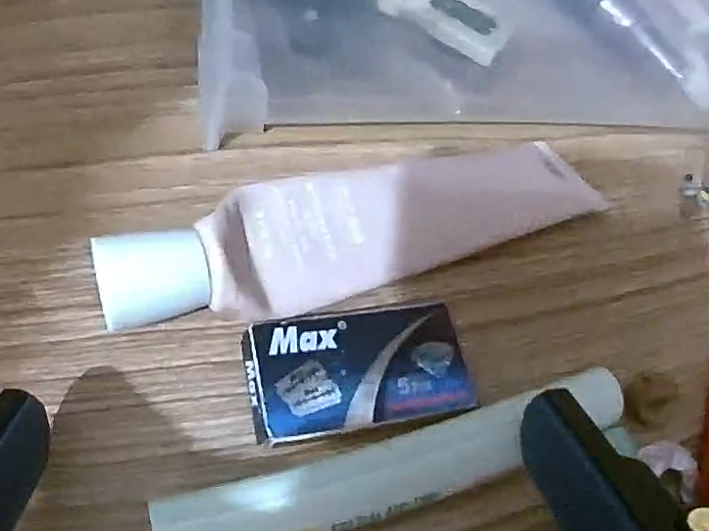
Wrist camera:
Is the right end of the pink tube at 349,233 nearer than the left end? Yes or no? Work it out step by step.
Ends: right 598,168; left 99,295
Axis, left to right (right, down, forward): x=0.86, y=-0.24, z=0.45
Result: no
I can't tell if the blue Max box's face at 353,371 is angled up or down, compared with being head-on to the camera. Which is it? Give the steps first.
Normal (right, down, forward): x=0.21, y=-0.51, z=-0.83
Result: up
